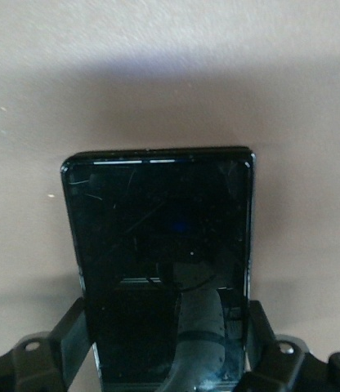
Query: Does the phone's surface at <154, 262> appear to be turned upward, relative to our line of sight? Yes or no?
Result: no
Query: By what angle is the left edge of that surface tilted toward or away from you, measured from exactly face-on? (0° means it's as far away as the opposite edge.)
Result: away from me by 6°
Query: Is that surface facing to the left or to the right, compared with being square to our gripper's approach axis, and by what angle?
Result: 0°
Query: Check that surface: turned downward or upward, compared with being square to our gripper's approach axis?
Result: downward
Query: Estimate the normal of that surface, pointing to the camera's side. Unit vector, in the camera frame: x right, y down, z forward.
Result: (-0.06, 0.31, -0.95)
